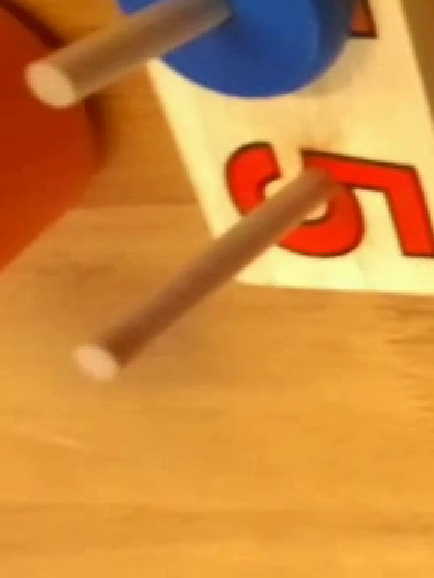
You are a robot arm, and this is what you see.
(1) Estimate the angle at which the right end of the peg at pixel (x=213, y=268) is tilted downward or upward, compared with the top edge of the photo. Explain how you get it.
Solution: Ends: right (x=328, y=174); left (x=84, y=373)
Result: upward by 39°
